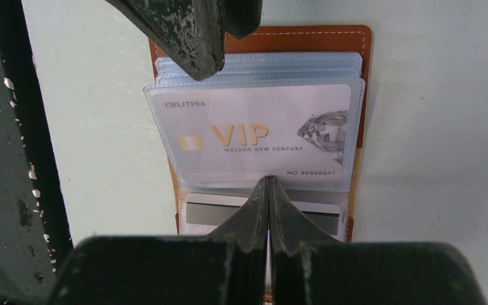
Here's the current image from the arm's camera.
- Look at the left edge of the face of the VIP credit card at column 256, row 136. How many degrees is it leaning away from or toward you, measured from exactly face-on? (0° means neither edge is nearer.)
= 6 degrees away
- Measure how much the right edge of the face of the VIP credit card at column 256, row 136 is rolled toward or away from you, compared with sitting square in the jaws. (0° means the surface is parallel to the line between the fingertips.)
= 3 degrees toward
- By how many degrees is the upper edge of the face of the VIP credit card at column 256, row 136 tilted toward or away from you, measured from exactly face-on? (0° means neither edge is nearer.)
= 33 degrees toward
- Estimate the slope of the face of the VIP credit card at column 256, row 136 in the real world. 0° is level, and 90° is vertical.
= 16 degrees
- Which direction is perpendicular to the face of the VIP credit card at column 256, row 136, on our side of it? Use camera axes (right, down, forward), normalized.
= [-0.12, 0.58, -0.80]
